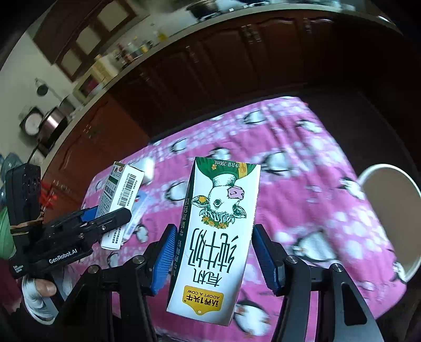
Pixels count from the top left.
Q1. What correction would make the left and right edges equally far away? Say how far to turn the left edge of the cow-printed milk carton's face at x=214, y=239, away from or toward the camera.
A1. Turn it toward the camera by 4 degrees.

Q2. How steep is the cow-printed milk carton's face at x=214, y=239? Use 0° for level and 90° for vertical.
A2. 25 degrees.

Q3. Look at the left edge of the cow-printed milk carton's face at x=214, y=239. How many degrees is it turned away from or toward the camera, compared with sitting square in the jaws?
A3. Away from the camera by 5 degrees.

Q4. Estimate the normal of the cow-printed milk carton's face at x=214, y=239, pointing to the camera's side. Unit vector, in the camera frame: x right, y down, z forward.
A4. (-0.09, -0.40, -0.91)

